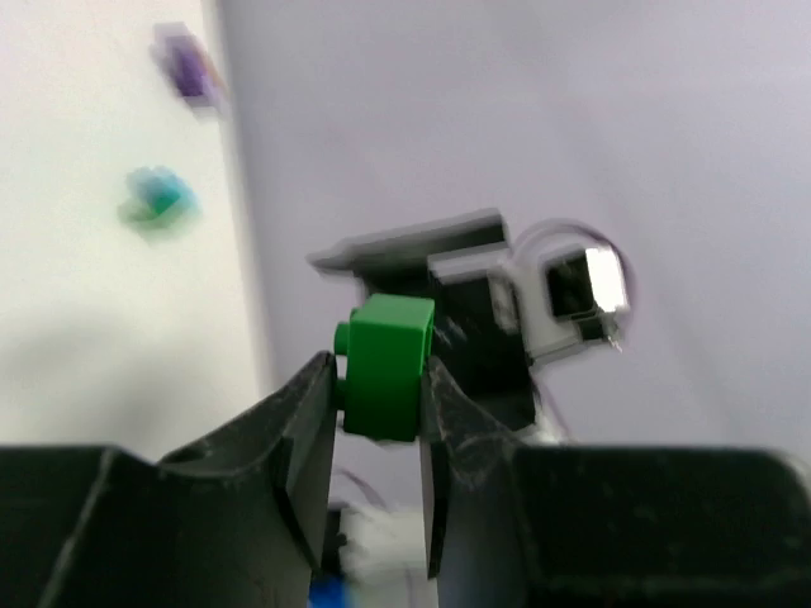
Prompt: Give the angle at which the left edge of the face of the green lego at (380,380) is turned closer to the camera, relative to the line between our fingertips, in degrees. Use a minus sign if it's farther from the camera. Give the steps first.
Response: Normal (right, down, forward): [-0.09, 0.23, -0.97]
Line between the fingertips: [1.00, 0.00, 0.01]
Result: -5

